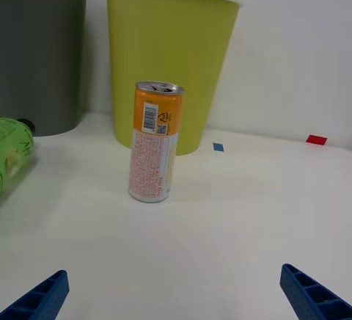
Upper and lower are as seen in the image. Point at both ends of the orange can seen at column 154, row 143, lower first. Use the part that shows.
column 150, row 202 and column 160, row 81
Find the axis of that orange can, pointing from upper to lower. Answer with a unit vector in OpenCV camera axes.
x=-0.11, y=0.90, z=0.43
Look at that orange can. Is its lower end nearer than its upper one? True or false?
false
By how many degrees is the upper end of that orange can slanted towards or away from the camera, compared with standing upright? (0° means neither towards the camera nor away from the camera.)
0°
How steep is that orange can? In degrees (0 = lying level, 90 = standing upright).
88°
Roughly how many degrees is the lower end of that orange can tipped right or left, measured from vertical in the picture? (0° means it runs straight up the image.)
5° left
